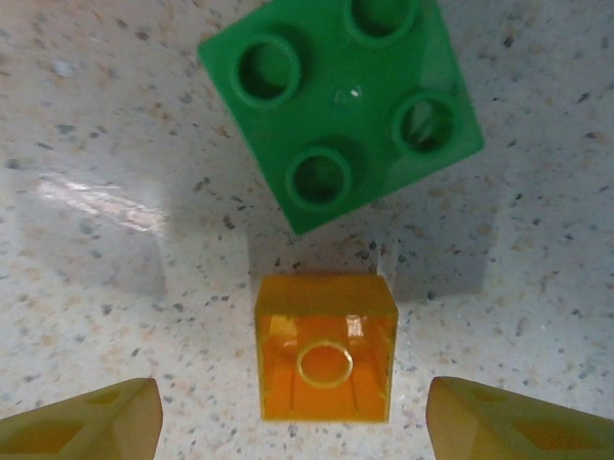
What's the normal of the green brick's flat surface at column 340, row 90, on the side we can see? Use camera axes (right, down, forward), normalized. x=-0.01, y=0.32, z=-0.95
